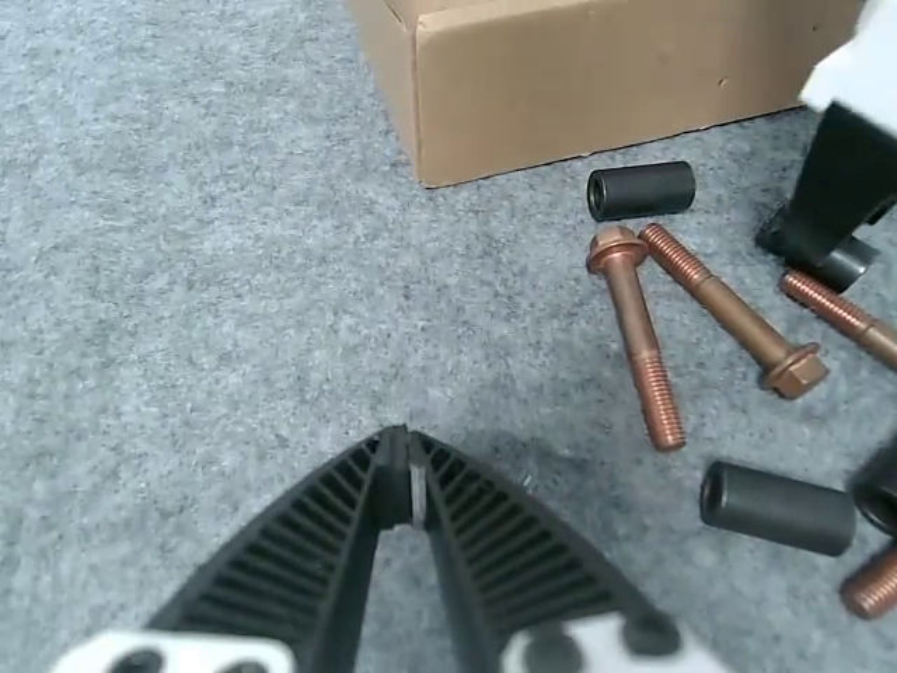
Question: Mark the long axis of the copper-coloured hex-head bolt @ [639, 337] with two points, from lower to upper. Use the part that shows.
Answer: [670, 451] and [609, 227]

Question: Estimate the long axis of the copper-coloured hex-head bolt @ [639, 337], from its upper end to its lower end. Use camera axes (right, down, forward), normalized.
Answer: (0.12, 0.90, -0.42)

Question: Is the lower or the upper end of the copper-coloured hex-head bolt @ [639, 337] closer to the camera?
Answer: Lower

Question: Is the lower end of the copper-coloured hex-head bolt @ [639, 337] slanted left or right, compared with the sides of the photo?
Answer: Right

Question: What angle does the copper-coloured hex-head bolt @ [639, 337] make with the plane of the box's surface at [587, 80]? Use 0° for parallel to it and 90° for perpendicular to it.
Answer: 79 degrees

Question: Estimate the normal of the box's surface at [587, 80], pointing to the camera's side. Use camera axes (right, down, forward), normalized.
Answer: (0.29, 0.84, -0.46)

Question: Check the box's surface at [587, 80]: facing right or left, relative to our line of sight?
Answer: Right

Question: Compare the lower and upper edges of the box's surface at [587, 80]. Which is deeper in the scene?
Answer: Lower

